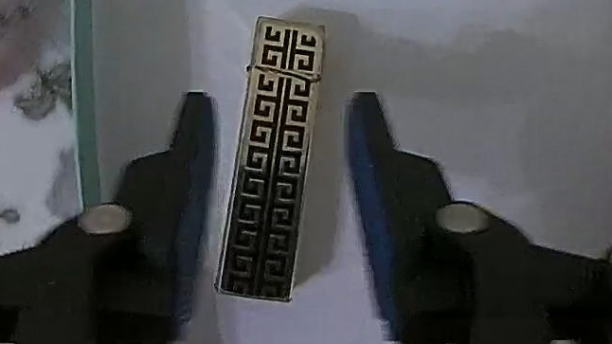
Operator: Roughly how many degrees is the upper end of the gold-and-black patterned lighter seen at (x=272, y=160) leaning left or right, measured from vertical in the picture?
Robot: 8° right.
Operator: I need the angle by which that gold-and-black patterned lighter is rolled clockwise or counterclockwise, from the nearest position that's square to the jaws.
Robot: 9° clockwise.
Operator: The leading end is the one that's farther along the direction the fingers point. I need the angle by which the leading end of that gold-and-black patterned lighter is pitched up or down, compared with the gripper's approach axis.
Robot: 52° up.
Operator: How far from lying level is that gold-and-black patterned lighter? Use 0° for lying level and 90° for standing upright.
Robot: 1°.
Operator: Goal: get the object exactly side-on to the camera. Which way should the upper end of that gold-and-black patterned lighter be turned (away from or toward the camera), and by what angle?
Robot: Turn it 4° toward the camera.
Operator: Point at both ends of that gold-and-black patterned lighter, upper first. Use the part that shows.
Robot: (x=290, y=19) and (x=253, y=300)
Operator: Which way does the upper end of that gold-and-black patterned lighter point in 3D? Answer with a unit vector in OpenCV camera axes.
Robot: x=0.12, y=-0.99, z=0.05
